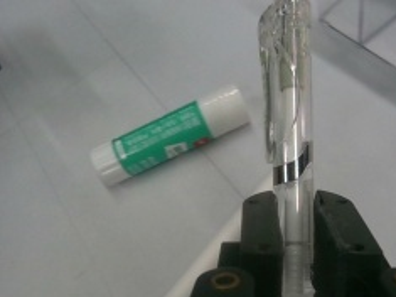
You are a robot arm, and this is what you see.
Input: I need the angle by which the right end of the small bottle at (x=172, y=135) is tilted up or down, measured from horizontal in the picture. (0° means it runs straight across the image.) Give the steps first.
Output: Ends: right (x=243, y=101); left (x=96, y=170)
Result: Up by 25°
